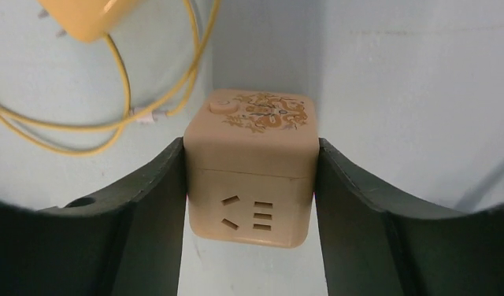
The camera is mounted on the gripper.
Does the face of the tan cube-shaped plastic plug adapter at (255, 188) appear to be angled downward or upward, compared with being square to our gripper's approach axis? up
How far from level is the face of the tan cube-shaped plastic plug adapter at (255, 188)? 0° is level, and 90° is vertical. 2 degrees
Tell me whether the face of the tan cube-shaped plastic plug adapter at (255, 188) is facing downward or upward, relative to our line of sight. down
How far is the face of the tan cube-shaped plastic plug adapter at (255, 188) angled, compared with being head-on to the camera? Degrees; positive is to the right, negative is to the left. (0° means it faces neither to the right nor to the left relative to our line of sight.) -8
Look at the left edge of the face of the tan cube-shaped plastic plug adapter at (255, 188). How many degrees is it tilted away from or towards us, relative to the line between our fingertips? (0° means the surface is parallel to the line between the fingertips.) 6 degrees away
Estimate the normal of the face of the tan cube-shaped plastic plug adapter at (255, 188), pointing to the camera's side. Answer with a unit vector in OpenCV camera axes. [-0.12, 0.49, -0.86]
